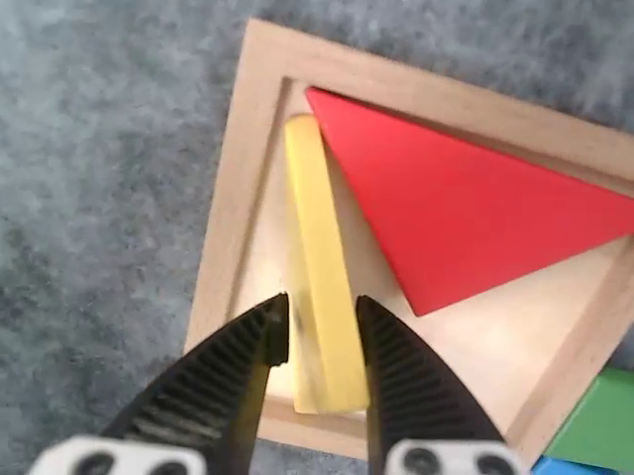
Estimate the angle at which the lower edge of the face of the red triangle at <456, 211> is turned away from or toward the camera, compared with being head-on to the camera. away by 21 deg
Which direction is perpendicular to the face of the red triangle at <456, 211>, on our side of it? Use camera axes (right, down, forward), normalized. x=-0.07, y=0.40, z=-0.91
